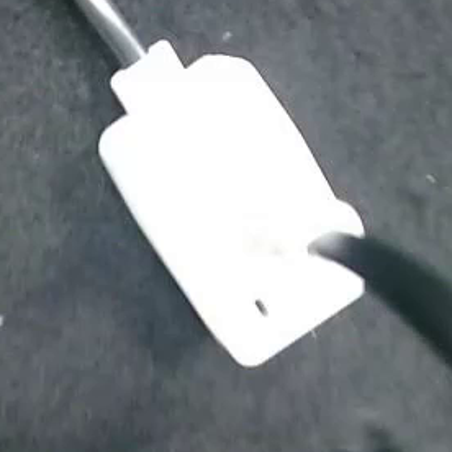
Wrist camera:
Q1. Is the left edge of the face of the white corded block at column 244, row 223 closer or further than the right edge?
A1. closer

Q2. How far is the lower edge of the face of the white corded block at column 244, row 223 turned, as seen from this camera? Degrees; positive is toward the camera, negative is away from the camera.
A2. -7

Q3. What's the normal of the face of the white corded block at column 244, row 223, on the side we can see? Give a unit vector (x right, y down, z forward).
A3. x=0.35, y=0.11, z=-0.93

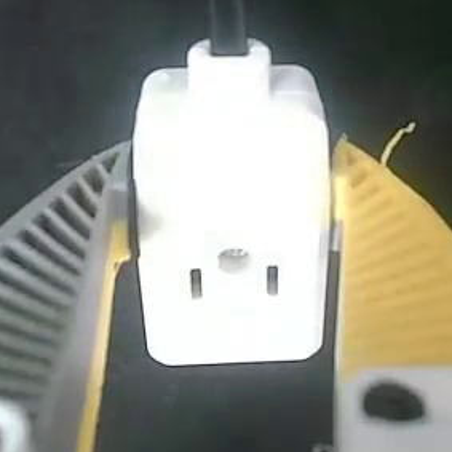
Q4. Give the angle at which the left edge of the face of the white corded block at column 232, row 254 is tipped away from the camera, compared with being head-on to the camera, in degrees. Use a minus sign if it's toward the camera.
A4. -2

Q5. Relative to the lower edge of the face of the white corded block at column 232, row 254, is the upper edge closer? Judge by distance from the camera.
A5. yes

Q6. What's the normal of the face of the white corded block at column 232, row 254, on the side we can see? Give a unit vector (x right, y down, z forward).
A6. x=0.02, y=0.60, z=-0.80

